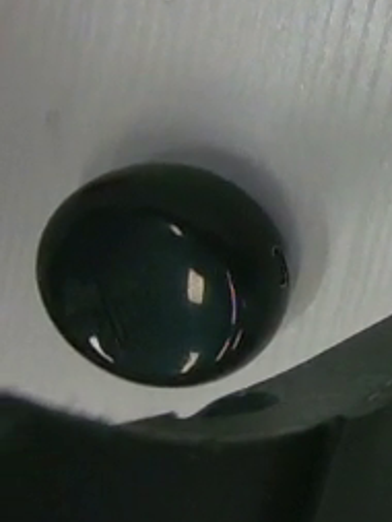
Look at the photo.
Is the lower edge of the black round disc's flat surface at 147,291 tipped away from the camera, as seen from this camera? Yes.
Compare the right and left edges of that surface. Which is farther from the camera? Left.
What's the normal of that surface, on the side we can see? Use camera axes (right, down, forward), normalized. x=-0.51, y=0.34, z=-0.79
